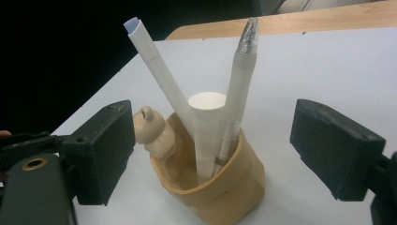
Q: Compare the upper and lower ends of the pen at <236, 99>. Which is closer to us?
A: upper
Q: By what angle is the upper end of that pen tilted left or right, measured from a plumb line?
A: right by 33°
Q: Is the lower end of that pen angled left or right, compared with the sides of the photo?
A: left
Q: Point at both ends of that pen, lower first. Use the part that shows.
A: <219, 175> and <254, 18>
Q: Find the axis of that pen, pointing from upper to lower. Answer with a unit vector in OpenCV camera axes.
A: x=-0.11, y=0.87, z=0.48
